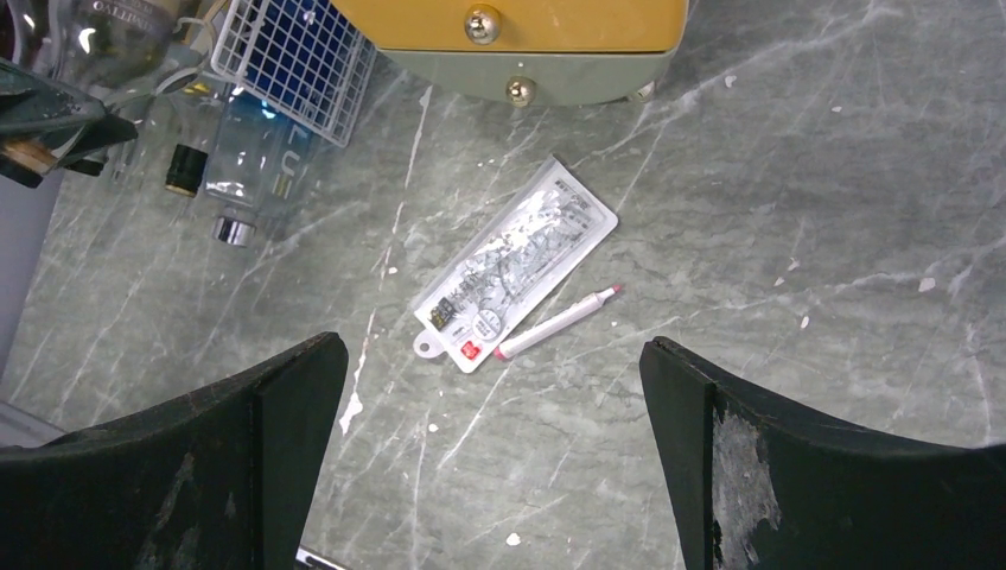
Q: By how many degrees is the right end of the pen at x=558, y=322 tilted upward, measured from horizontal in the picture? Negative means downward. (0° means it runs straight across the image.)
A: 29
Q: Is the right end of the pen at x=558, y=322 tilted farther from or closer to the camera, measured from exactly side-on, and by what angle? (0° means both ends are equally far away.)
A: Closer by 9 deg
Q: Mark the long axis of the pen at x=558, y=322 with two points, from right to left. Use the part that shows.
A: x=620, y=287 and x=496, y=357
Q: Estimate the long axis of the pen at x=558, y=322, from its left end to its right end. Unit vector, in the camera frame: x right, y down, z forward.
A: x=0.84, y=-0.50, z=-0.21
